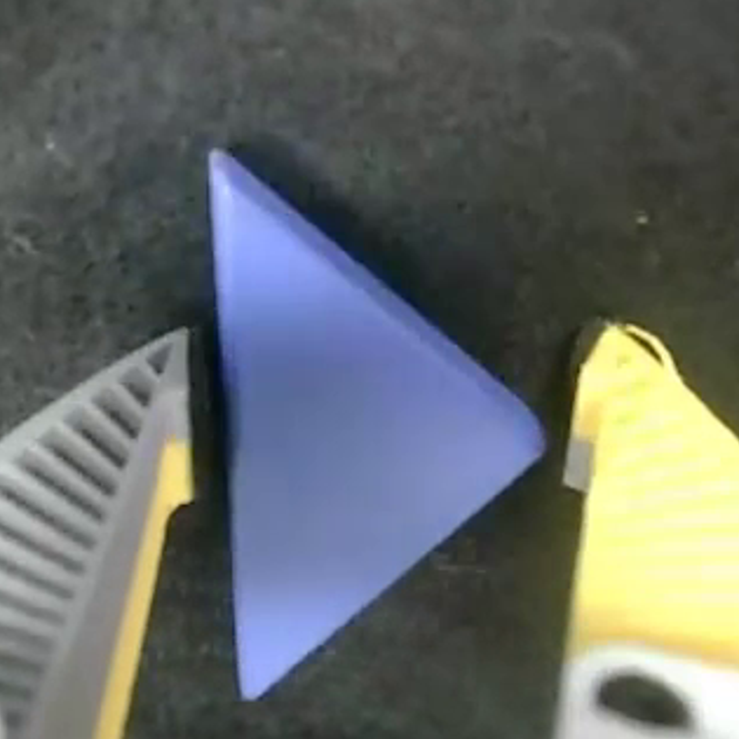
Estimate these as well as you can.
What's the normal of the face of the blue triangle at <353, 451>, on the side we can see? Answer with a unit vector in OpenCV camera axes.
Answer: (0.01, 0.53, -0.85)
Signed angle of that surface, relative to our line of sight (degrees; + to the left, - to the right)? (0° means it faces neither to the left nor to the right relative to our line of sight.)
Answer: 0
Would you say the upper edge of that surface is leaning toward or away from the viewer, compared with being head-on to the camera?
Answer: toward
